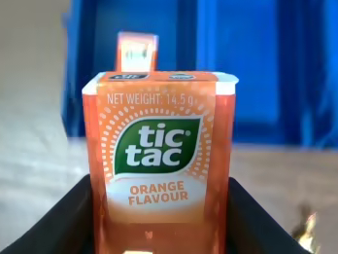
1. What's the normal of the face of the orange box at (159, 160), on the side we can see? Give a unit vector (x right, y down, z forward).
x=0.04, y=0.28, z=-0.96
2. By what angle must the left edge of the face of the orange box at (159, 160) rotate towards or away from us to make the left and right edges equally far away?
turn it 1 deg away from us
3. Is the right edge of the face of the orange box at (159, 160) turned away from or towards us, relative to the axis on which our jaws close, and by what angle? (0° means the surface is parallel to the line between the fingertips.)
4 deg away from us
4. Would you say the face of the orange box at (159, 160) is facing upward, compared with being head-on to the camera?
no
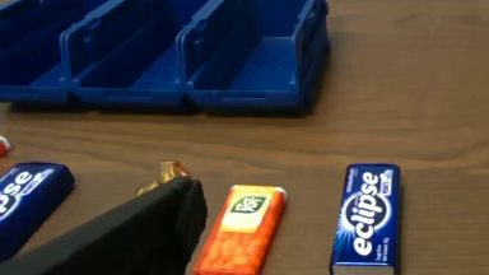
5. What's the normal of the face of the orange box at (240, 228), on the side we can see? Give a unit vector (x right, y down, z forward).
x=-0.23, y=-0.72, z=-0.66
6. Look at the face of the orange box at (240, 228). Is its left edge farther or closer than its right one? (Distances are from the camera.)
farther
